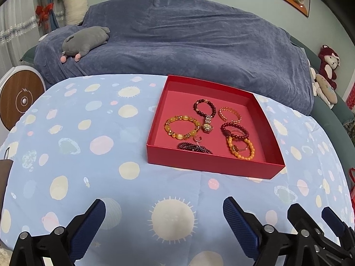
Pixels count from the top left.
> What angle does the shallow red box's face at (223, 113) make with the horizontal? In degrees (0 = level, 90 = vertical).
1 deg
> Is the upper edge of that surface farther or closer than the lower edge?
Farther
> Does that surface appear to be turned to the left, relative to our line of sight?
No
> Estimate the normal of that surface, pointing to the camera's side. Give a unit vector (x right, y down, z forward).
x=0.12, y=-0.68, z=-0.72
